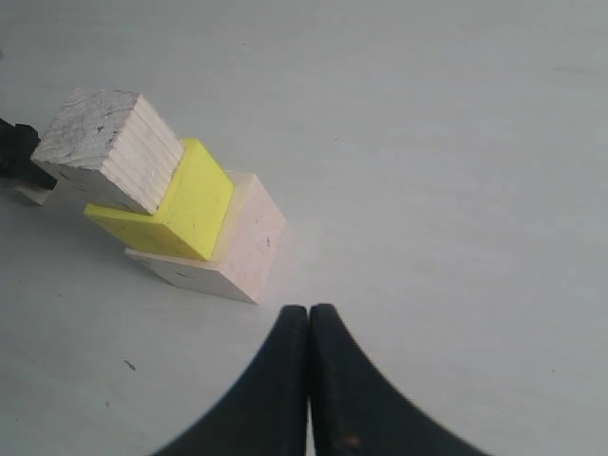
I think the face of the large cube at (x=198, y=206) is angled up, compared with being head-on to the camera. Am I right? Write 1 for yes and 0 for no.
0

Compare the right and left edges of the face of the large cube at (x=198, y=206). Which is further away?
The right edge.

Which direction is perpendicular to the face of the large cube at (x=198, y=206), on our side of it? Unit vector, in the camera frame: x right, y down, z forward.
(0.92, 0.15, -0.35)

